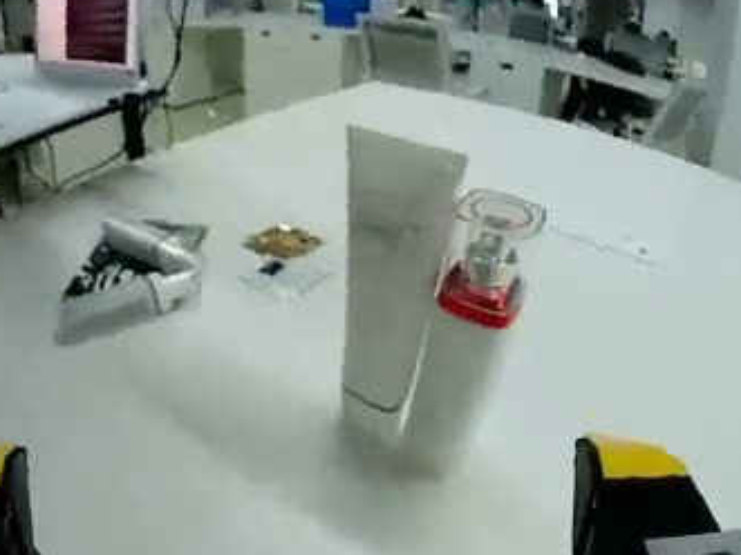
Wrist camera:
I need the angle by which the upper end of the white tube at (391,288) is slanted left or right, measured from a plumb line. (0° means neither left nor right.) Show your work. Ends: upper (409,130); lower (367,444)
Axis, lower to upper (right, down, forward): [0.09, -0.87, -0.49]
Up: [0.09, -0.82, -0.57]
Result: Left by 1 degree
